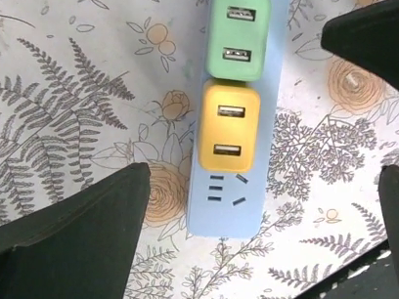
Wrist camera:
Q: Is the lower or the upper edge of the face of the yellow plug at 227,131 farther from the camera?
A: lower
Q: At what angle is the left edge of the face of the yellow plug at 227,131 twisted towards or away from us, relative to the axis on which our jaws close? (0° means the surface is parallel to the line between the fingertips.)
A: 10° towards
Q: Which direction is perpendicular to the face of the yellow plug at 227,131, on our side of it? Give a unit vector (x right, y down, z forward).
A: [0.02, 0.24, -0.97]
